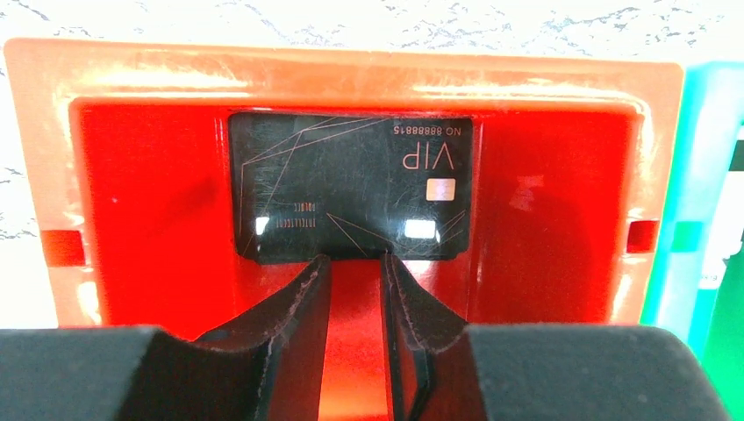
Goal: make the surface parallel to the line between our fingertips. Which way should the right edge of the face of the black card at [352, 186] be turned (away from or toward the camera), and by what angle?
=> turn it 4 degrees toward the camera
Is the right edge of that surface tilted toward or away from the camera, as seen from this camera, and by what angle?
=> 1 degree away from the camera
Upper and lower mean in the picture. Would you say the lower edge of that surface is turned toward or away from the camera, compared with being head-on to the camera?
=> away from the camera
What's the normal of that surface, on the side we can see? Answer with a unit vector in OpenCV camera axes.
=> (0.07, 0.26, -0.96)
